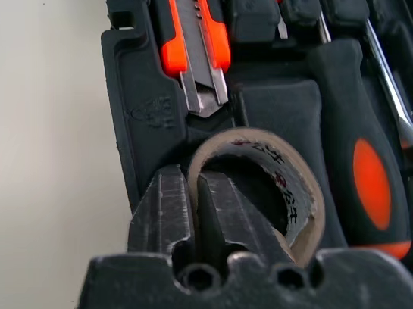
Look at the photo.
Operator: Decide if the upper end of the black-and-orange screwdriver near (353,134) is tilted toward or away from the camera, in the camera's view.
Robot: away
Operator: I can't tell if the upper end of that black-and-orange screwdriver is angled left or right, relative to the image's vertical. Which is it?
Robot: left
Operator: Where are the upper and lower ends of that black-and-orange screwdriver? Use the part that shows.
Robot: (321,12) and (385,259)
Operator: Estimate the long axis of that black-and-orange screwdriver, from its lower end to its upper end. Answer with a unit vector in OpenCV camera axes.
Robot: x=-0.15, y=-0.96, z=0.24
